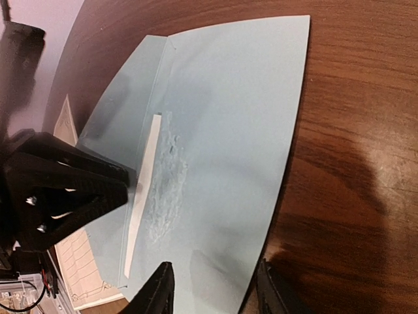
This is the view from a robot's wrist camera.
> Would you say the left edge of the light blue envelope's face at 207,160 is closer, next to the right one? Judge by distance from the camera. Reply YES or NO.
NO
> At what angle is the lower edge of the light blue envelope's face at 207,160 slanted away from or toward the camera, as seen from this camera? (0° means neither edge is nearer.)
6° toward
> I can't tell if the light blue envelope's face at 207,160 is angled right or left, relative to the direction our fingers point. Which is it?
left
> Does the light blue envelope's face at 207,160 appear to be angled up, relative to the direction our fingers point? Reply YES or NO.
YES
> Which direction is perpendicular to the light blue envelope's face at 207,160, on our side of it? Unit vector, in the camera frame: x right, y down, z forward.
[-0.59, -0.10, -0.80]
